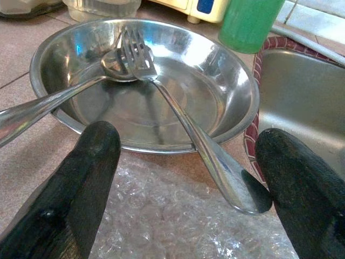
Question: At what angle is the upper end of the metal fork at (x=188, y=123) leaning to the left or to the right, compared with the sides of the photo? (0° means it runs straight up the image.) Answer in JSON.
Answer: {"direction": "left", "degrees": 38}

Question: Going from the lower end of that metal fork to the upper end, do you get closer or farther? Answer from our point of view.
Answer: Farther.

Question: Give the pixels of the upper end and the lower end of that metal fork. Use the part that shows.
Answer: (x=117, y=32) and (x=260, y=215)

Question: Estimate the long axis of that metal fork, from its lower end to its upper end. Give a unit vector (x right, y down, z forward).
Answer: x=-0.39, y=-0.59, z=0.71

